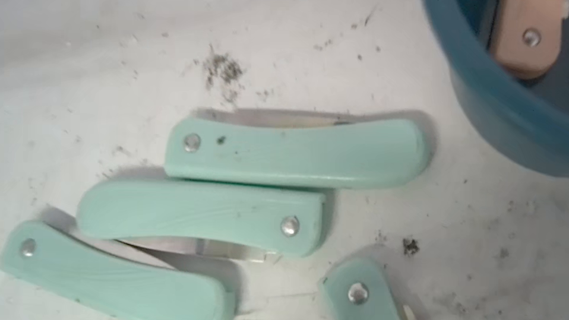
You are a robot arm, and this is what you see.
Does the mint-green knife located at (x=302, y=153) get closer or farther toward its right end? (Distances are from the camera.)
Closer.
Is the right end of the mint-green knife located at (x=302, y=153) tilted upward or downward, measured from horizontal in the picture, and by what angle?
Downward by 3 degrees.
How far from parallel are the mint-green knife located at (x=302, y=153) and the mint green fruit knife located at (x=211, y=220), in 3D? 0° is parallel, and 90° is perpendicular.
1 degree.
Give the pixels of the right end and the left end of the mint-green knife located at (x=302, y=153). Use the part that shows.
(x=429, y=159) and (x=164, y=147)
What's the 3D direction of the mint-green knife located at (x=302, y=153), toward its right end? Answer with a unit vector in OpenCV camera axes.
x=0.94, y=0.04, z=-0.34
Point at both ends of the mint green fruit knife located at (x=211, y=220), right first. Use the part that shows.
(x=323, y=229) and (x=77, y=210)
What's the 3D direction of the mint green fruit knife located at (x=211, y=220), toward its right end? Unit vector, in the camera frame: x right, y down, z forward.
x=0.94, y=0.04, z=-0.35
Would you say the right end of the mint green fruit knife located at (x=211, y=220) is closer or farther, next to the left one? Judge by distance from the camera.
Closer.
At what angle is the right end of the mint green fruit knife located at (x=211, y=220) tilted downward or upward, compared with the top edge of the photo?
Downward by 5 degrees.
